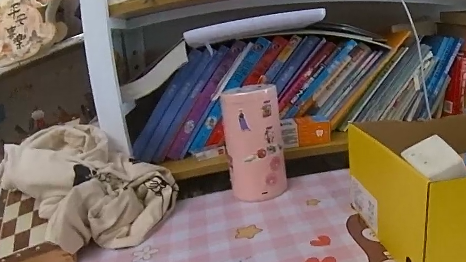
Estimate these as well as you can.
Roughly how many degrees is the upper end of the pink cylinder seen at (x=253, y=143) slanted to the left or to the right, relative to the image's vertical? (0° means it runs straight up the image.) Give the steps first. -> Ends: upper (x=248, y=85); lower (x=259, y=201)
Result: 6° to the left.
